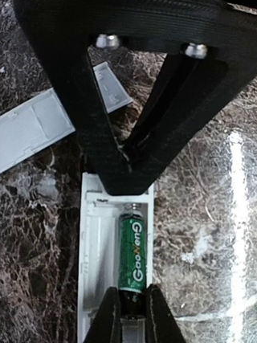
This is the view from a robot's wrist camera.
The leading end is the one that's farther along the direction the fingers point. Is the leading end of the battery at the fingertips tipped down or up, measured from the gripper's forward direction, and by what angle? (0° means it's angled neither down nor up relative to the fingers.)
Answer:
32 deg up
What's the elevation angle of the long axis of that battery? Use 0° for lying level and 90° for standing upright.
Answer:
17 deg
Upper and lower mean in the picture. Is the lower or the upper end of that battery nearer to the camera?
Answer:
Lower
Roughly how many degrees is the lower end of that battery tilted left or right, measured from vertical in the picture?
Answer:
1 deg left
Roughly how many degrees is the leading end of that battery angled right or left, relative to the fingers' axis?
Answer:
2 deg right
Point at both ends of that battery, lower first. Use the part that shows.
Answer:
<131, 318> and <133, 204>
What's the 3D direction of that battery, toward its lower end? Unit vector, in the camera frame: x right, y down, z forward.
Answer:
(-0.02, 0.87, -0.50)
